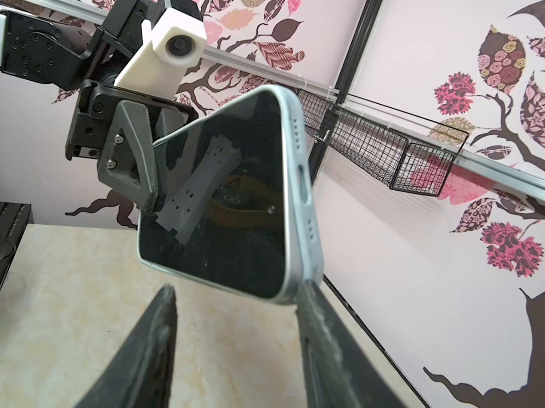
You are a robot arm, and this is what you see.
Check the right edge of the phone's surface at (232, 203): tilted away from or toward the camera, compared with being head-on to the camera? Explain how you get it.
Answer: Normal (right, down, forward): (-0.75, -0.05, -0.66)
Result: toward the camera
